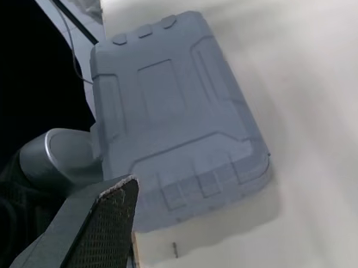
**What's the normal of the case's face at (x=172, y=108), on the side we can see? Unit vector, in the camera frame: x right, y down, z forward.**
x=-0.30, y=-0.58, z=-0.76

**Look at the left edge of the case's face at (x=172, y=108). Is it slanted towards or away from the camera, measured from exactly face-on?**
Away from the camera

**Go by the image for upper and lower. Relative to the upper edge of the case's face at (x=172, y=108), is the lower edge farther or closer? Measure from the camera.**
Closer

